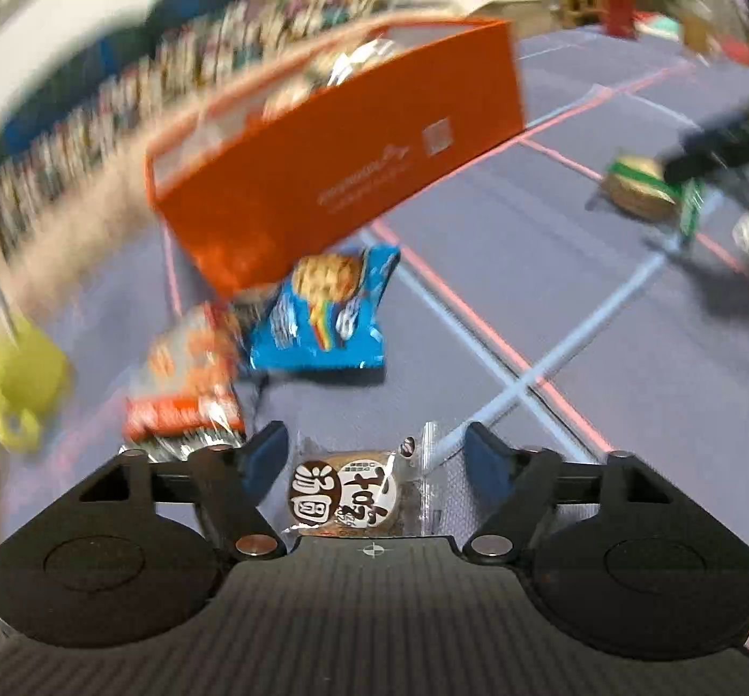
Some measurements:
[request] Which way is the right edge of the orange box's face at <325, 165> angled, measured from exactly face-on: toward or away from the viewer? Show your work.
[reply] Normal (right, down, forward): (0.50, 0.59, -0.64)
Result: away
